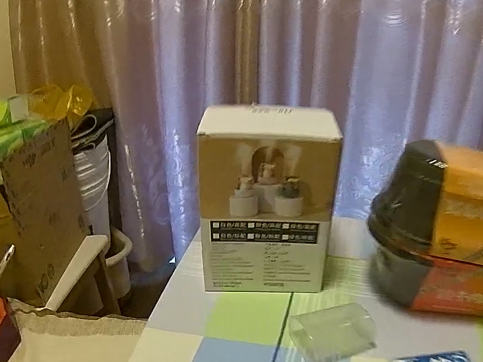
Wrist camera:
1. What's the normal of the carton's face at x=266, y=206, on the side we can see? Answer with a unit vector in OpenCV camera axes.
[-0.05, 0.39, -0.92]
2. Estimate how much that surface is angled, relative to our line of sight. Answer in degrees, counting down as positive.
26
